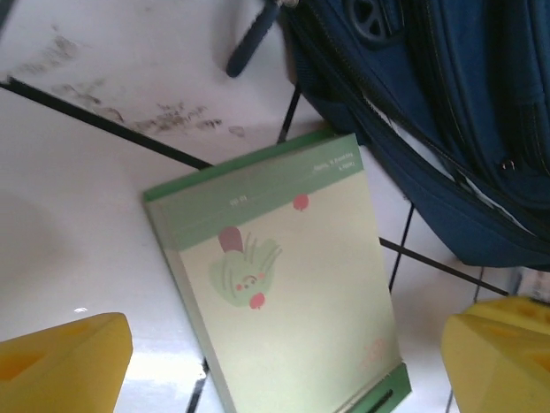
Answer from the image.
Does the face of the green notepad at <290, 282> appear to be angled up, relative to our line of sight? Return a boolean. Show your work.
Normal (right, down, forward): (0.54, 0.09, -0.84)
Result: false

